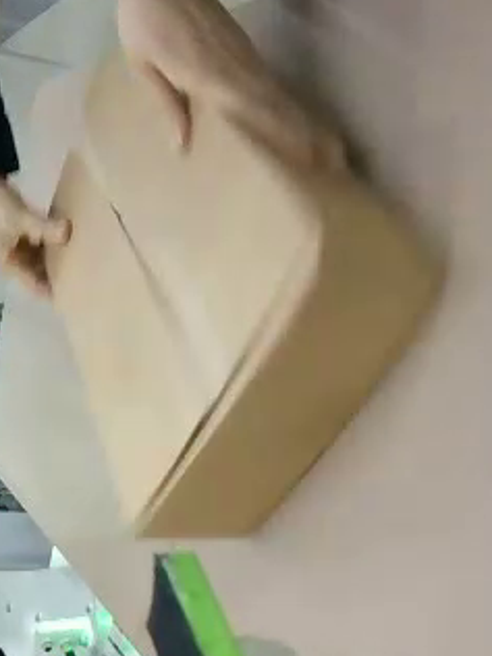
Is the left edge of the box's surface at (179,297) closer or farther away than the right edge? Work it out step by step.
Normal (right, down, forward): x=-0.79, y=-0.13, z=-0.59
Result: Farther away
